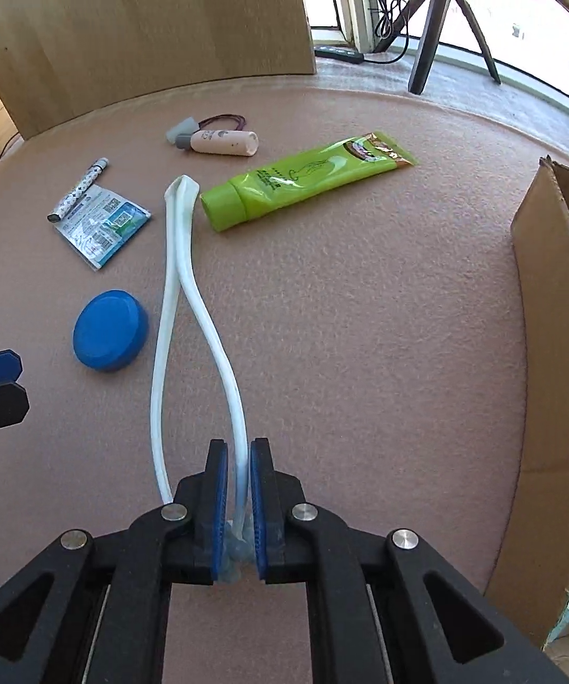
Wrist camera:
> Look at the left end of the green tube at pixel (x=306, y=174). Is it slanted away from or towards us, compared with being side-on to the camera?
towards
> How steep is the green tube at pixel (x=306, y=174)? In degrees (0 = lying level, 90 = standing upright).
6°
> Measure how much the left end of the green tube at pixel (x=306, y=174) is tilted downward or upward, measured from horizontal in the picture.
down by 20°
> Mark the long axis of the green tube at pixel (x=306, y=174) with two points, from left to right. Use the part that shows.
(x=207, y=216) and (x=408, y=143)
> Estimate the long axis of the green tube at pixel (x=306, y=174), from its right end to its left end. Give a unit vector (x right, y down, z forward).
[-0.85, 0.48, -0.20]
